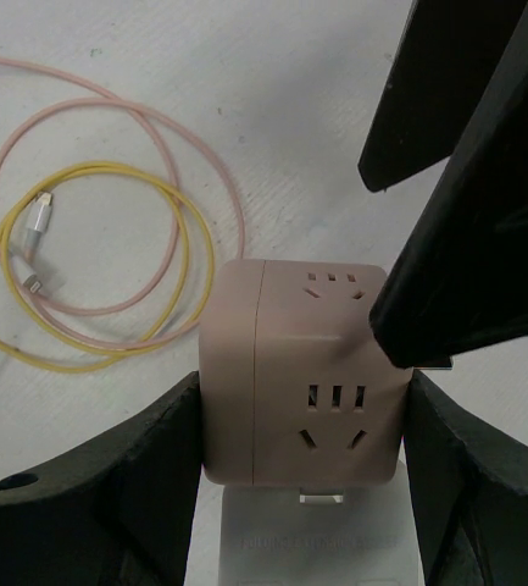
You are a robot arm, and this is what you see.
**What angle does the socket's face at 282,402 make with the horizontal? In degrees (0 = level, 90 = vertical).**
19°

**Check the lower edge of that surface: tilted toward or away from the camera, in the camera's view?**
Away from the camera

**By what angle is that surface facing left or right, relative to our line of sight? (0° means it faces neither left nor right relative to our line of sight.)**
2° left

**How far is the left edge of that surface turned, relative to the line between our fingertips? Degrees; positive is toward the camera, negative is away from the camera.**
3

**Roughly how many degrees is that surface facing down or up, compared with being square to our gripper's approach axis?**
29° up

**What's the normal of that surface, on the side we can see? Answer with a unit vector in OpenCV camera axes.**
(-0.07, 0.32, -0.95)

